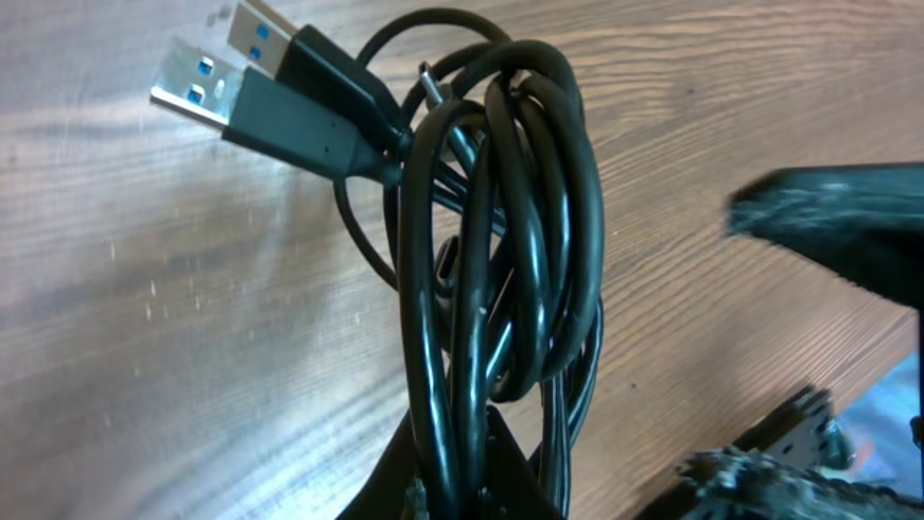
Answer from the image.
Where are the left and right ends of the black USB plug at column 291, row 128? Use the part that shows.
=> column 158, row 68 and column 401, row 176
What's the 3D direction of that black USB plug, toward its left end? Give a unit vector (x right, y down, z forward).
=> x=-0.72, y=-0.24, z=-0.65
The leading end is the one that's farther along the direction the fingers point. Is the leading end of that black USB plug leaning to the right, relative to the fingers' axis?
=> yep
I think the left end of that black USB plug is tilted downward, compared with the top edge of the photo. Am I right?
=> nope
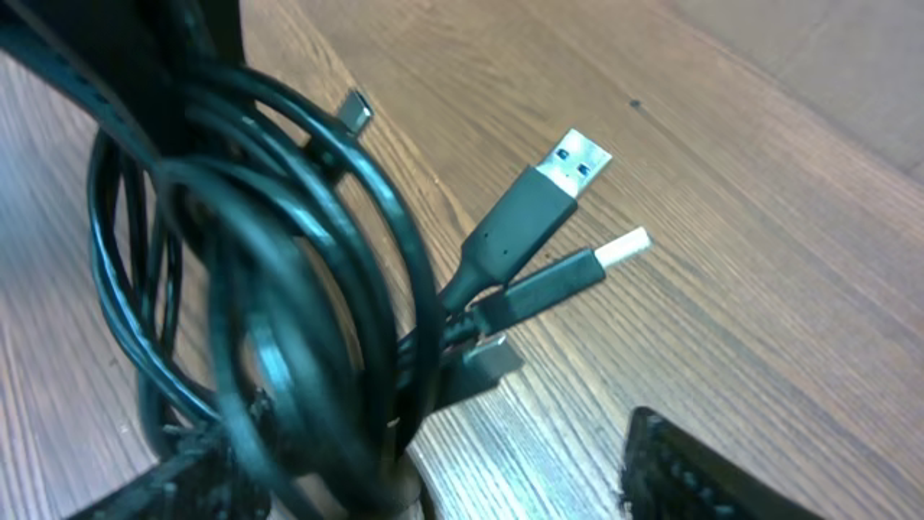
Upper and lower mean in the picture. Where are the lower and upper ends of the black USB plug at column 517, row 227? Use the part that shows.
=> column 444, row 308 and column 594, row 141
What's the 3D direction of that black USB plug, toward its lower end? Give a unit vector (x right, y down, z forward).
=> x=-0.66, y=0.75, z=0.08
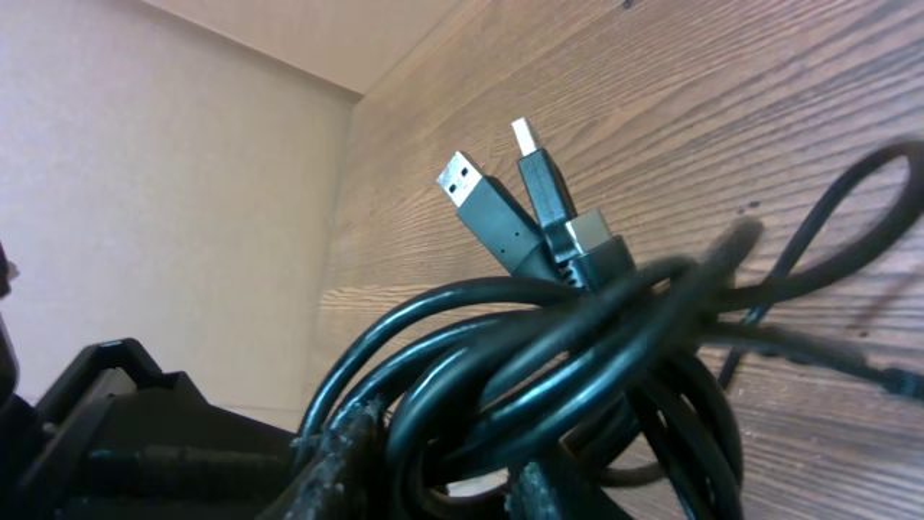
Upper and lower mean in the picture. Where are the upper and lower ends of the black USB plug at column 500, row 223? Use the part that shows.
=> column 445, row 162 and column 555, row 284
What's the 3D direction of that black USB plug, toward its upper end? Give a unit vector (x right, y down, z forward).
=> x=-0.62, y=-0.74, z=0.28
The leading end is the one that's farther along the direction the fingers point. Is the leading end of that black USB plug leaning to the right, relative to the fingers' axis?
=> nope
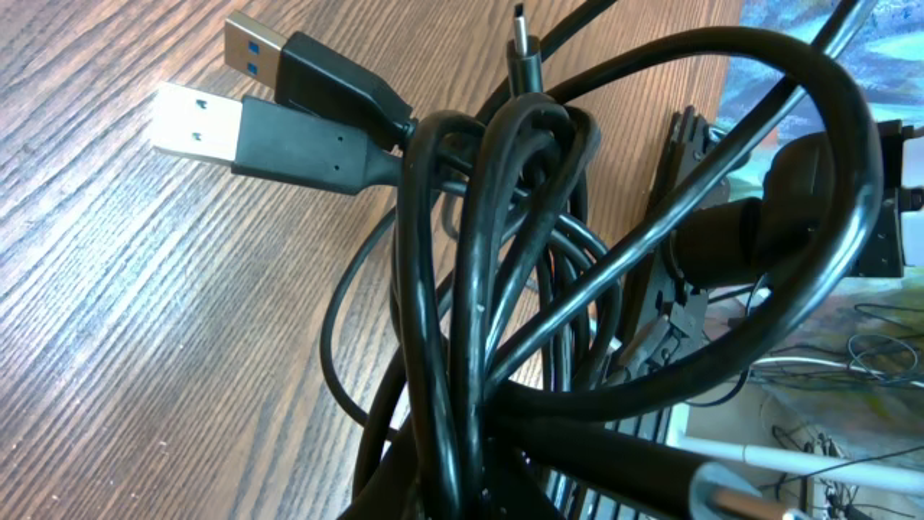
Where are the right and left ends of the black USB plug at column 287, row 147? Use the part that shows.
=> column 400, row 172 and column 153, row 117
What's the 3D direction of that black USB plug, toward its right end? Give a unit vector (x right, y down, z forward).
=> x=0.85, y=0.11, z=0.51
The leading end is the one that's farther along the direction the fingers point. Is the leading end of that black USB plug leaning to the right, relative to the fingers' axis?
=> yep
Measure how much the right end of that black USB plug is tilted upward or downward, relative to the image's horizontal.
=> down by 13°
